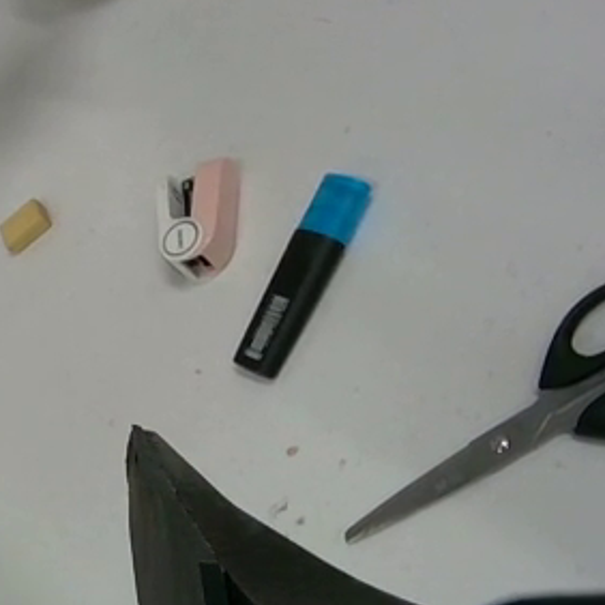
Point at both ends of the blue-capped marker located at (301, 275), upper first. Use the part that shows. (354, 176) and (250, 370)
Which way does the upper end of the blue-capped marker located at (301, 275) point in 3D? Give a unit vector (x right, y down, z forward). (0.45, -0.87, 0.19)
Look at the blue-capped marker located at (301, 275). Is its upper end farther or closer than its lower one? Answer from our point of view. Farther.
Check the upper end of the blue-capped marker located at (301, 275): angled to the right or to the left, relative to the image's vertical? Right.
